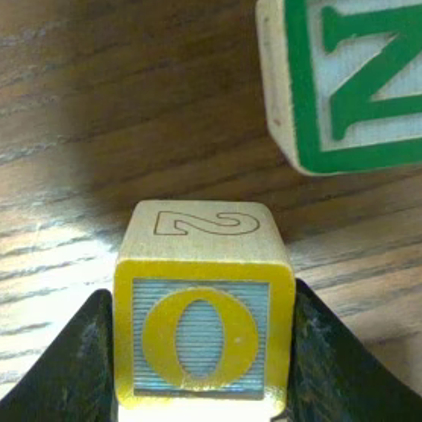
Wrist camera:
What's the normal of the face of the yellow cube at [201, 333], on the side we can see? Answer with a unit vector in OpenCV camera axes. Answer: x=0.02, y=0.22, z=-0.98
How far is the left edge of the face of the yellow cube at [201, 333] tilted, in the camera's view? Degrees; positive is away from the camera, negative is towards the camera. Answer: 0
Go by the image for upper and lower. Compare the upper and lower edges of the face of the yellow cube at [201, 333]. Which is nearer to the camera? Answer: Upper.
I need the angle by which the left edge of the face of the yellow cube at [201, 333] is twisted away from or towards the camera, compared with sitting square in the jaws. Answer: 1° away.
